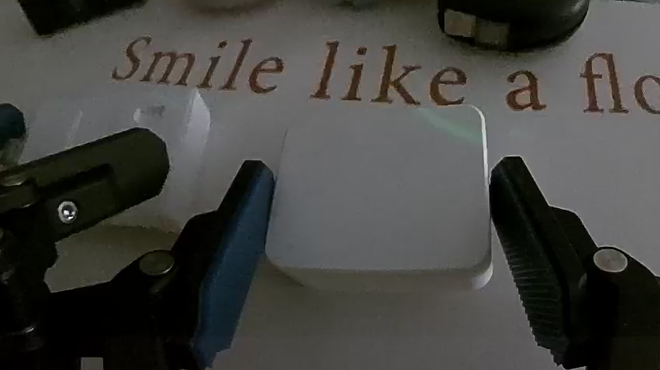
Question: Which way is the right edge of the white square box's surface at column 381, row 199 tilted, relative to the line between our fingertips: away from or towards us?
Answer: towards us

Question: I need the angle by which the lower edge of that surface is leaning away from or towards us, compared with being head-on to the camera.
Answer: towards us by 22°

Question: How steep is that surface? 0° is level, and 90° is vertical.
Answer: 4°

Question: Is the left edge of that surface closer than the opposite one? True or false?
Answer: false

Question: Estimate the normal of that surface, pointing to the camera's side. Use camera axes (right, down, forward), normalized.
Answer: (-0.26, -0.40, -0.88)

